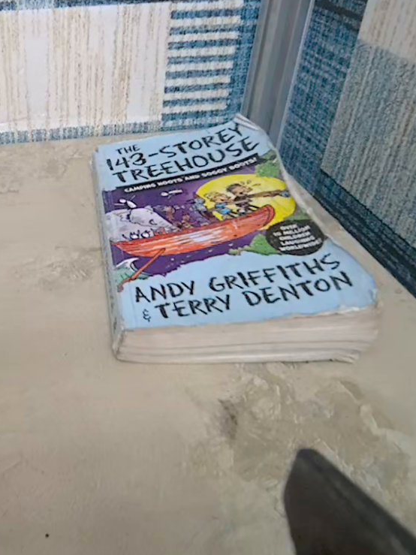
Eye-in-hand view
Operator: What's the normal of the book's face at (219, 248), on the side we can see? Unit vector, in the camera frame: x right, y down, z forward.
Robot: [0.06, -0.76, -0.65]
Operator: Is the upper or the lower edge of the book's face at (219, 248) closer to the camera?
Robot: The lower edge
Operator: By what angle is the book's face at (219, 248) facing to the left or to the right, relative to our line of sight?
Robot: To the right by 6°
